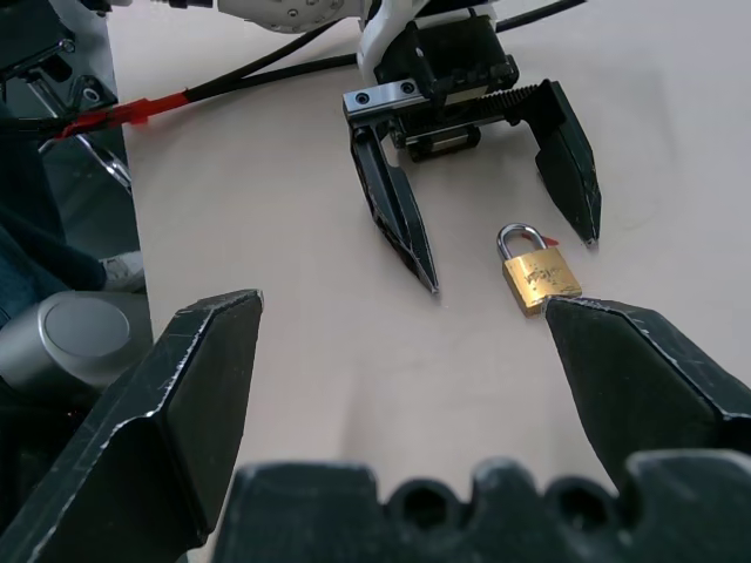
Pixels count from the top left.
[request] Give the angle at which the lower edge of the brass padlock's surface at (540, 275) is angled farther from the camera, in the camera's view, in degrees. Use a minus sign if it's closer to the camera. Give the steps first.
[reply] Normal (right, down, forward): (-0.03, -0.47, -0.88)
Result: -30
